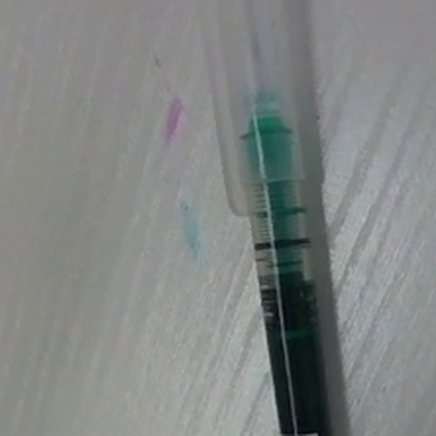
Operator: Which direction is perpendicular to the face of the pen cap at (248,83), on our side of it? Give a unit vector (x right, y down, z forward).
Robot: x=-0.42, y=-0.01, z=-0.91
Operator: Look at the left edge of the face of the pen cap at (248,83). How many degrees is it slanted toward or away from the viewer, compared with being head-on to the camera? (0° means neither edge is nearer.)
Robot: away from the viewer by 22 deg
